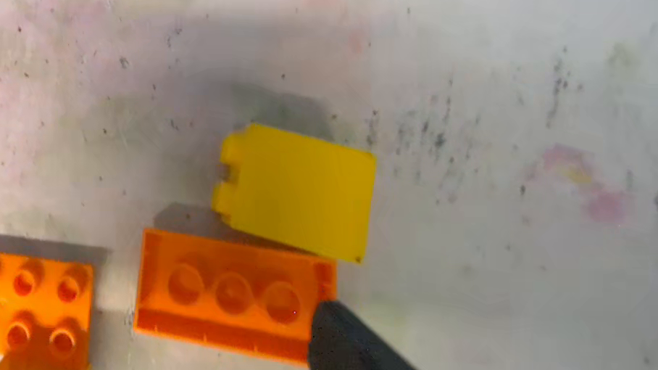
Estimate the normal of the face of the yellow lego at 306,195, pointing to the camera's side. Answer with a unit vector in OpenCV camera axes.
x=0.31, y=0.02, z=-0.95
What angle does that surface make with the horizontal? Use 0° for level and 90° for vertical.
2°
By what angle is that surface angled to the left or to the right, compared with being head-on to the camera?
to the right by 16°
